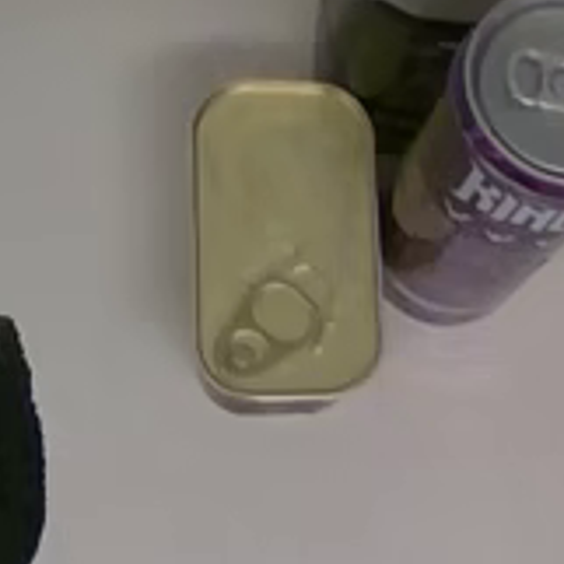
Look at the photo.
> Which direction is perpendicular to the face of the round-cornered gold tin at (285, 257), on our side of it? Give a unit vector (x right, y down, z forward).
(0.07, -0.22, -0.97)
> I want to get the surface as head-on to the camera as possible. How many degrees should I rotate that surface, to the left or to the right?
Turn it 4 degrees to the left.
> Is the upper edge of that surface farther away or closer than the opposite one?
Farther away.
